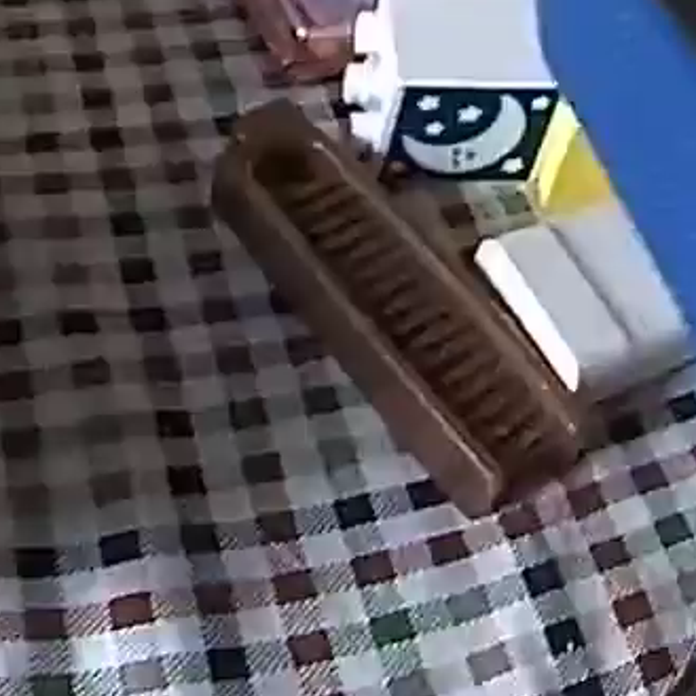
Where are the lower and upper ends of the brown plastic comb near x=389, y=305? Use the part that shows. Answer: x=543, y=483 and x=237, y=120
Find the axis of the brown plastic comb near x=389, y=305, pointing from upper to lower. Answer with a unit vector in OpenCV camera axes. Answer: [0.56, 0.74, -0.38]
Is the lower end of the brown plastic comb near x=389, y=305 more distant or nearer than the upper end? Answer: Nearer.
